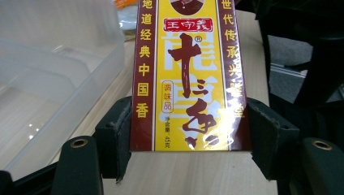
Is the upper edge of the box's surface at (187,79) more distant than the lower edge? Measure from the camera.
yep
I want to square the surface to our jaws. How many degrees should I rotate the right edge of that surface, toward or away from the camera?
0 degrees
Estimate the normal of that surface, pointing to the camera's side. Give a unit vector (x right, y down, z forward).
(-0.01, -0.28, -0.96)
